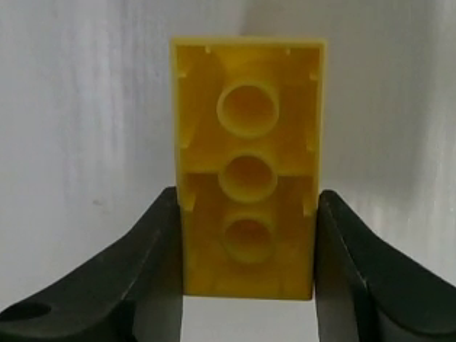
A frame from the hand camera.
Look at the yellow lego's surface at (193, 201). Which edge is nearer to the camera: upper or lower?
the upper edge
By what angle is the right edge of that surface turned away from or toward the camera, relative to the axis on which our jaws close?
toward the camera by 2°
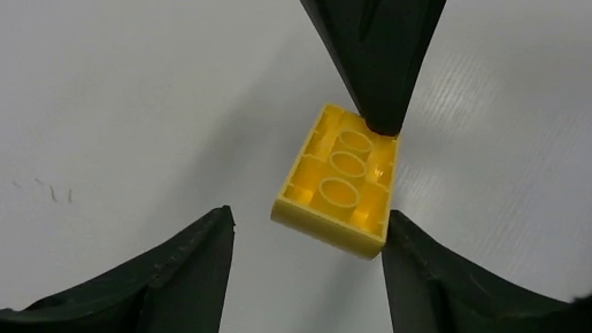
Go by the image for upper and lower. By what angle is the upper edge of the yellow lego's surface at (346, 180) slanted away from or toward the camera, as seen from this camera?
away from the camera by 46°
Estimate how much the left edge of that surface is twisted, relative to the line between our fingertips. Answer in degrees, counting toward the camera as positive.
10
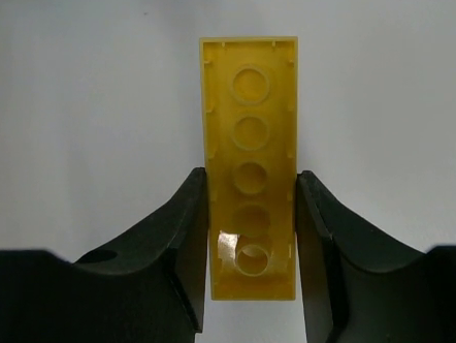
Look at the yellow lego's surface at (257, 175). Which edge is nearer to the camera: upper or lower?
the upper edge
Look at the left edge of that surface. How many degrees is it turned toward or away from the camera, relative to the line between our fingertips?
0°
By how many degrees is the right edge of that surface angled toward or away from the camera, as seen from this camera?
0°
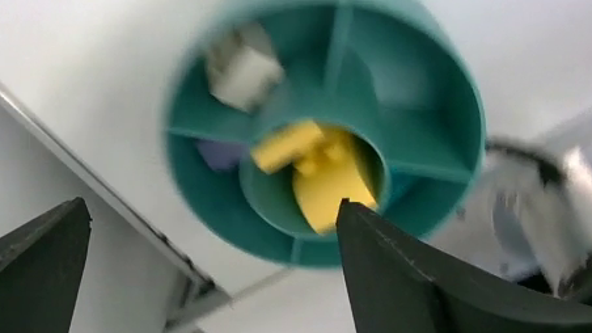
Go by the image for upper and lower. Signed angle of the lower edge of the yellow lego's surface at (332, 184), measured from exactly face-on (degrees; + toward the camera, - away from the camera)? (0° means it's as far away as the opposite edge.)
-3
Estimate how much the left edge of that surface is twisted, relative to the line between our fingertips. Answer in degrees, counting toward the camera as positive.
-31
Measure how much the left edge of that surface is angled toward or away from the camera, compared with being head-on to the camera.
away from the camera by 20°
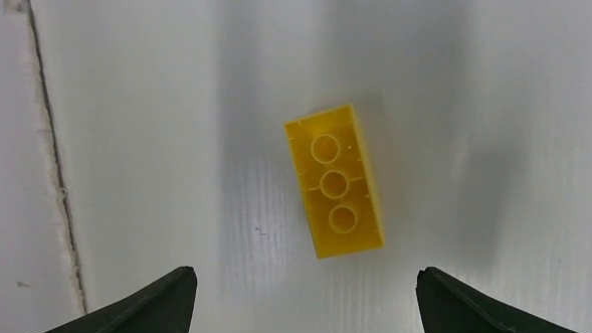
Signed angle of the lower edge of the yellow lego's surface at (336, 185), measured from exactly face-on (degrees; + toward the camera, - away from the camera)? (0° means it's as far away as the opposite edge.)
-6
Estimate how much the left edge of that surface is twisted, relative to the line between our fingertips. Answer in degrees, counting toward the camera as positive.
-16
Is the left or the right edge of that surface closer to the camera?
the right edge
